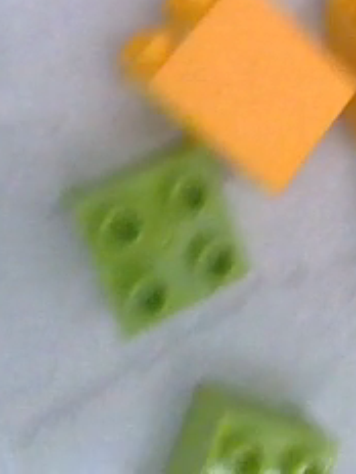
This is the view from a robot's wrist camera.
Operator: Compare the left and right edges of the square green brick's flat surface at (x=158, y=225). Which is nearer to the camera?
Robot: The left edge.
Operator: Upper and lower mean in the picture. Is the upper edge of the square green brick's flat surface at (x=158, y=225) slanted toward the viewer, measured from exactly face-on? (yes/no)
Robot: Yes.
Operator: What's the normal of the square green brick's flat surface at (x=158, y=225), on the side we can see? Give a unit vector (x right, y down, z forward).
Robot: (0.24, 0.18, -0.95)
